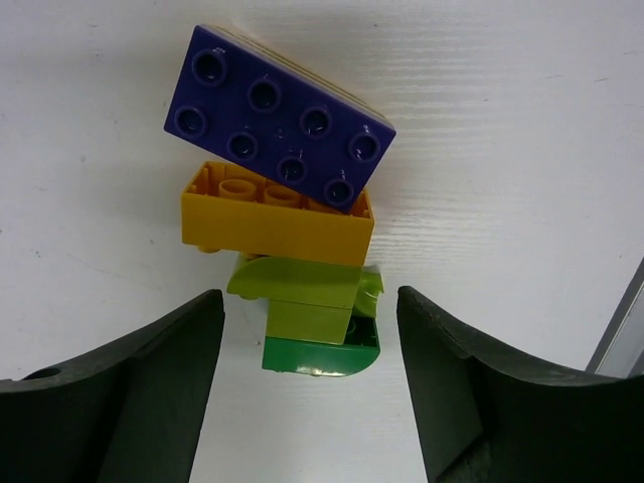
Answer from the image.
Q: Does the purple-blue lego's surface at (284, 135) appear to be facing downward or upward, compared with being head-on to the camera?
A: down
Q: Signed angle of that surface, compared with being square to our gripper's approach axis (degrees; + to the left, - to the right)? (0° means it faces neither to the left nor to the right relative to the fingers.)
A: -2
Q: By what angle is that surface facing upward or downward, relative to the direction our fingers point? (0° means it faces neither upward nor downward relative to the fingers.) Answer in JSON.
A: {"direction": "up", "degrees": 21}
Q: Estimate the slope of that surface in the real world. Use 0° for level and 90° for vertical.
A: 3°
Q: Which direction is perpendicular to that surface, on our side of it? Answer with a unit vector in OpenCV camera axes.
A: (0.02, 0.48, -0.88)
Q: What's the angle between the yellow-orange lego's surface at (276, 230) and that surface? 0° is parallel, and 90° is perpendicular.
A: 1°
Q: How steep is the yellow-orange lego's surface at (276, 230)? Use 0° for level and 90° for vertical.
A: 3°
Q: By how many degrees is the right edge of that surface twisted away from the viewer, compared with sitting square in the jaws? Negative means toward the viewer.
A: 3
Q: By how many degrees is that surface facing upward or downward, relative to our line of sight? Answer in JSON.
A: {"direction": "down", "degrees": 28}
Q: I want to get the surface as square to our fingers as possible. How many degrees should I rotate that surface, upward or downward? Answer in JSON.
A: {"turn": "down", "degrees": 20}
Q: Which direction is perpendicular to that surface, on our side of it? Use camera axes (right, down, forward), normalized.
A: (0.05, 0.49, -0.87)
